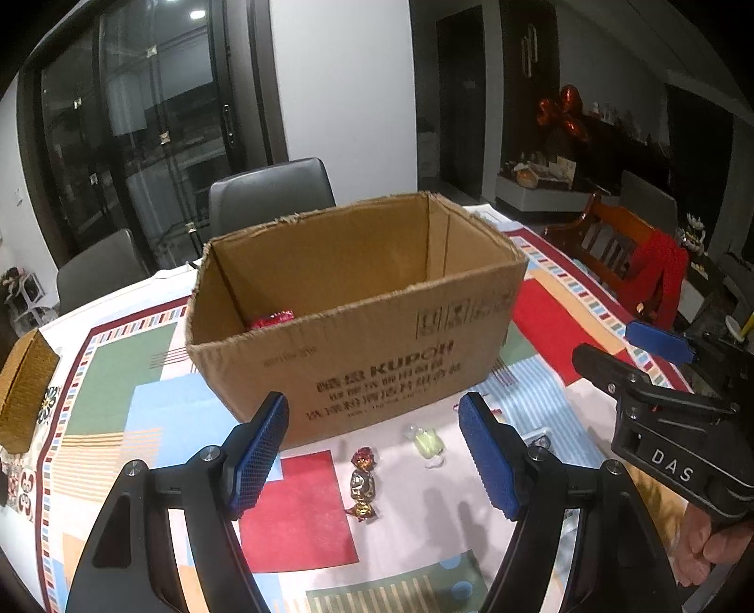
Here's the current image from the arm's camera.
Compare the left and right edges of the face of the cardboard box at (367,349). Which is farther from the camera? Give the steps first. Normal (right, down, forward): [0.34, 0.61, -0.72]
Result: Right.
